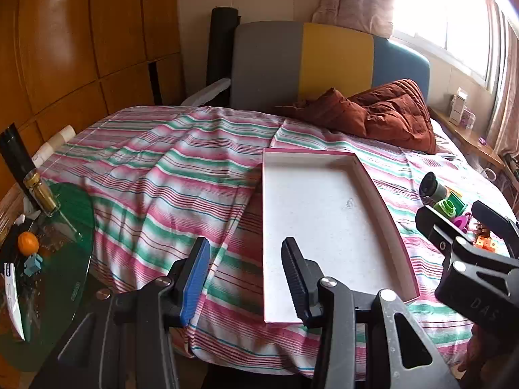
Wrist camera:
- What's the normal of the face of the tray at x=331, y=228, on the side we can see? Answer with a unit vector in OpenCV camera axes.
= [0.02, -0.72, -0.69]
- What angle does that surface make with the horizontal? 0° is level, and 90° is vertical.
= 0°
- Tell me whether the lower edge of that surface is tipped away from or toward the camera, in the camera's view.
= Toward
